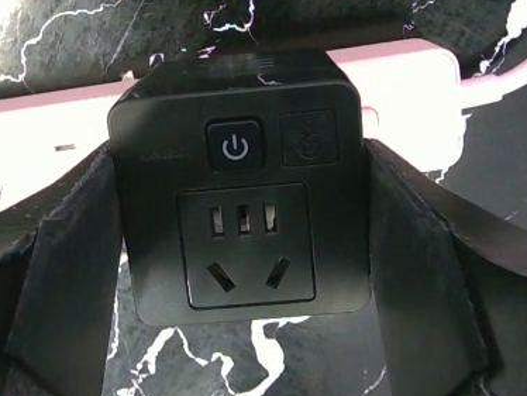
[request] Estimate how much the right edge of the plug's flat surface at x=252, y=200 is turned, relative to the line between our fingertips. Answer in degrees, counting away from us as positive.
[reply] 0
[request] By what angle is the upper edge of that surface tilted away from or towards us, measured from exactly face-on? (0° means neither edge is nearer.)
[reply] 20° towards
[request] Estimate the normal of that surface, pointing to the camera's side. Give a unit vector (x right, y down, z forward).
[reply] (0.02, 0.34, -0.94)
